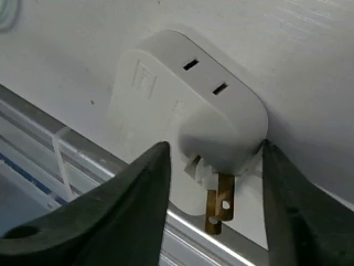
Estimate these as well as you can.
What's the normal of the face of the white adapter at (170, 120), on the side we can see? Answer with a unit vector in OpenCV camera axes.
(-0.68, 0.50, -0.53)
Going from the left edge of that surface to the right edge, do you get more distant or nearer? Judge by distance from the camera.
nearer
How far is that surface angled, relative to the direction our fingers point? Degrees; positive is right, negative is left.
-38
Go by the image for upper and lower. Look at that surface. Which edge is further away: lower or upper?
lower
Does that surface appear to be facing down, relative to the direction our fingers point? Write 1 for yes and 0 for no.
0
